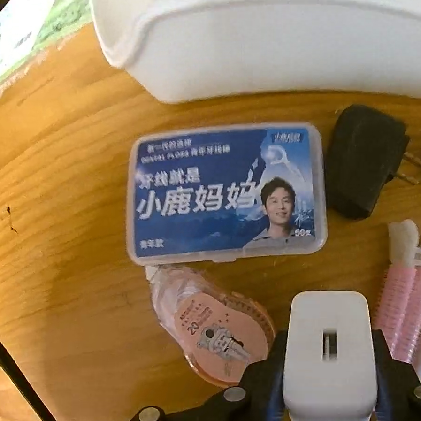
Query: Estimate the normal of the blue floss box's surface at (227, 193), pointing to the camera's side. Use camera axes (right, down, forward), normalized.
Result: (-0.21, -0.13, -0.97)
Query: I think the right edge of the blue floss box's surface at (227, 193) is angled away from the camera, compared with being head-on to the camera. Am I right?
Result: nope
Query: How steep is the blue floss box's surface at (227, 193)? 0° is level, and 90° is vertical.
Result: 2°
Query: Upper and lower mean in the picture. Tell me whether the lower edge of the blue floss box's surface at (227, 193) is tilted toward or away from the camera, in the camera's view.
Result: toward
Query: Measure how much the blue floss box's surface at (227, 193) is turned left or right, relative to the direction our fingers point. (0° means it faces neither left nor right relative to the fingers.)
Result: right by 11°
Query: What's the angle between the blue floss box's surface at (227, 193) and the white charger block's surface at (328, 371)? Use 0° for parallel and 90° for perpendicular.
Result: 60°
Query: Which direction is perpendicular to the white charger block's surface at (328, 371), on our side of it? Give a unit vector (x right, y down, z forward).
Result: (-0.23, -0.91, -0.34)
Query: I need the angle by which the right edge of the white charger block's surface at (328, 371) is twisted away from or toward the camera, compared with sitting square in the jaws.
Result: toward by 3°
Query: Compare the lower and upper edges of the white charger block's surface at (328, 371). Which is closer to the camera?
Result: lower
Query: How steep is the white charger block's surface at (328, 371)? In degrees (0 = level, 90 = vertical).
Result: 60°
